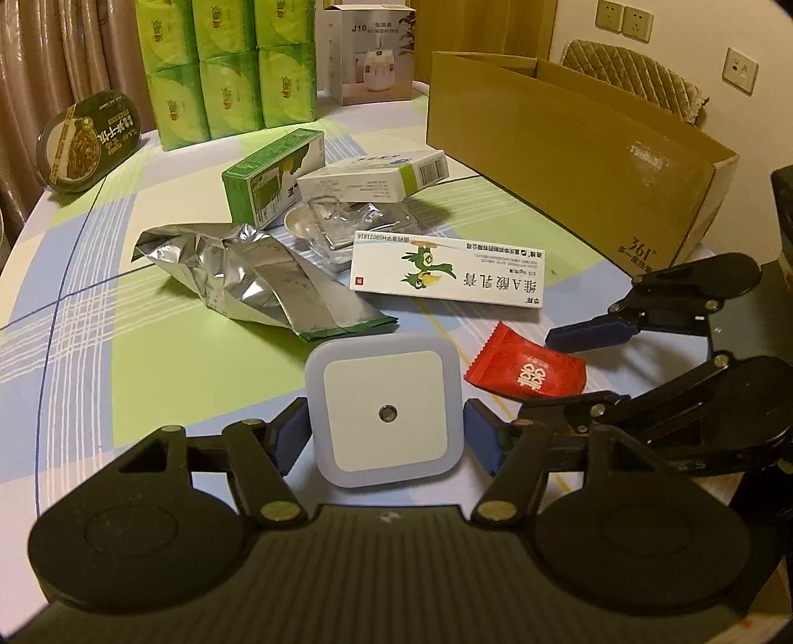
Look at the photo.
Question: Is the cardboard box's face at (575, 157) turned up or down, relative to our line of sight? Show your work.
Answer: Normal (right, down, forward): [-0.83, 0.42, -0.37]
Result: Down

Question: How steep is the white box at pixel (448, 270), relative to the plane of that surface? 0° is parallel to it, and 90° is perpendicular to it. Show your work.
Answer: Ends: right (545, 281); left (351, 260)
Axis, left to right (right, down, forward): [0.99, 0.10, -0.02]
Other normal: [-0.83, 0.42, -0.37]
Result: 51 degrees

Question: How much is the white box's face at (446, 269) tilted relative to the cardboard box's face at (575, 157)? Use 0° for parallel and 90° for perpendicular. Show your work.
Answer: Normal (right, down, forward): [-0.03, 0.03, -1.00]
Other normal: [-0.83, 0.42, -0.37]
Result: 66 degrees

